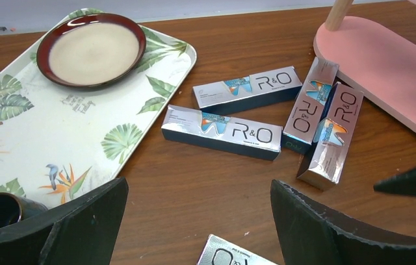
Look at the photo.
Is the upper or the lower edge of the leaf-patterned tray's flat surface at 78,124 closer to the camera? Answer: lower
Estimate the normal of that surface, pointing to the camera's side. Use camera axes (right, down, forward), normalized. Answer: (0.02, -0.49, -0.87)
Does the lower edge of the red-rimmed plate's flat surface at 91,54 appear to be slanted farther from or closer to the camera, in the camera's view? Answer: closer
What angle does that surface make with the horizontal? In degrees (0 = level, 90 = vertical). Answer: 0°
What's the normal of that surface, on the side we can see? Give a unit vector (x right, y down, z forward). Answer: (0.02, -0.48, -0.87)
